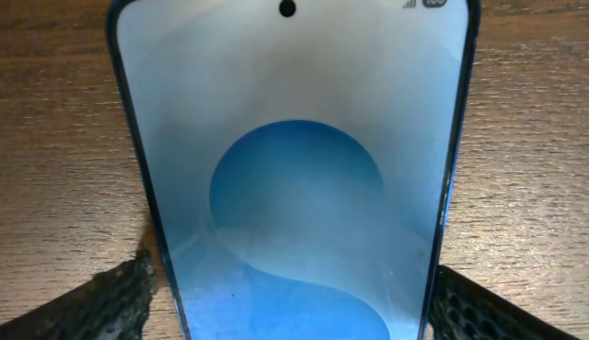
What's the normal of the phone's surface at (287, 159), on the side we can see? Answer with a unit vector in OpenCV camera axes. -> [-0.01, 0.36, -0.93]
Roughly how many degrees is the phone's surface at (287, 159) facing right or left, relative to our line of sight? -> 2 degrees left.
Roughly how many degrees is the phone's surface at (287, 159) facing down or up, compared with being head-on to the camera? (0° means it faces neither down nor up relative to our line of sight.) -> 19 degrees down.
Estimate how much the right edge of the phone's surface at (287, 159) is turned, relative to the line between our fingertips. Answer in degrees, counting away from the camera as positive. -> -1
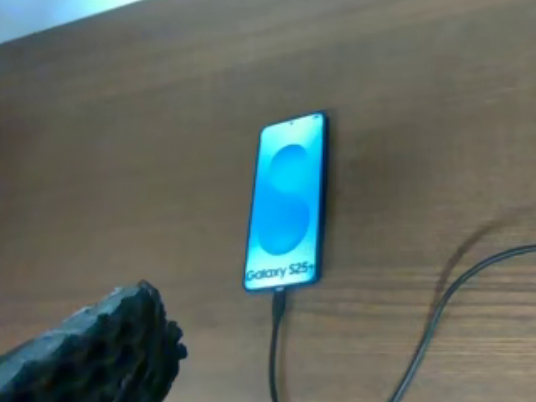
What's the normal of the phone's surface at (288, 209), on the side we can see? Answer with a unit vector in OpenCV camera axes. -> [-0.62, -0.31, -0.72]
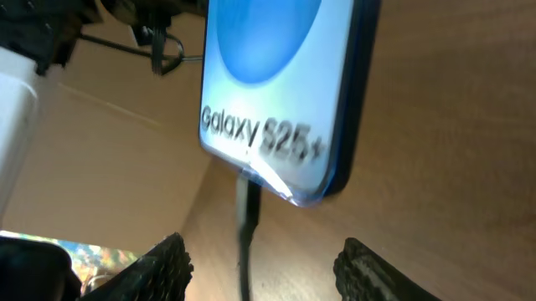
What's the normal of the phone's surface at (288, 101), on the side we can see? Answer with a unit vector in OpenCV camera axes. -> [-0.74, -0.02, -0.68]
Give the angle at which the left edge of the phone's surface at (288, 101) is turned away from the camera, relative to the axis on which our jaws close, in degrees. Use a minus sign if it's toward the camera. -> 48
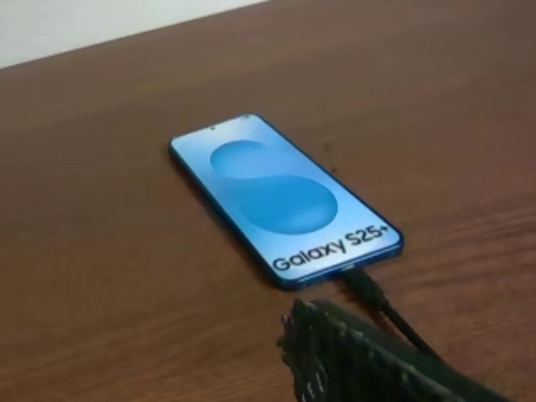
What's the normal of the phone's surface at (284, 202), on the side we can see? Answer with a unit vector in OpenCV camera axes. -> [-0.02, -0.75, -0.66]
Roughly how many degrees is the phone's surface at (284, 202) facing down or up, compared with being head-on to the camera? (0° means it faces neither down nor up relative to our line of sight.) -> 49 degrees up.
